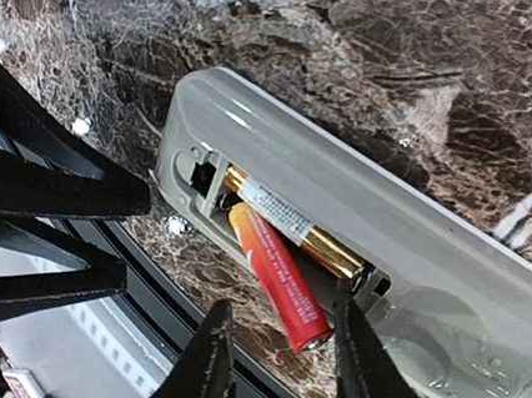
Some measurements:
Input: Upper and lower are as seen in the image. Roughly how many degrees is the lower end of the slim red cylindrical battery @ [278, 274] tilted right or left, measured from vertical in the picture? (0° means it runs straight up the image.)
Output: Right by 30 degrees.
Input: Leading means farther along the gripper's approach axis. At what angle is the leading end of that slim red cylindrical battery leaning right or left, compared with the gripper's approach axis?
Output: Left by 30 degrees.
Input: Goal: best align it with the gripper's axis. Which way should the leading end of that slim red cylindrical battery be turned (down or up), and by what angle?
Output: Turn it down by 20 degrees.
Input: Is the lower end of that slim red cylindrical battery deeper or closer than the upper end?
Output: Closer.
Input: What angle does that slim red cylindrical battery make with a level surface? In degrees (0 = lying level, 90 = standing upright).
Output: 24 degrees.
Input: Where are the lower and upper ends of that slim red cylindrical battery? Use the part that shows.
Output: [320, 344] and [238, 204]
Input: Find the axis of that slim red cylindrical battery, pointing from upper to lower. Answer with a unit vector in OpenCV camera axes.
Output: x=0.45, y=0.75, z=-0.48
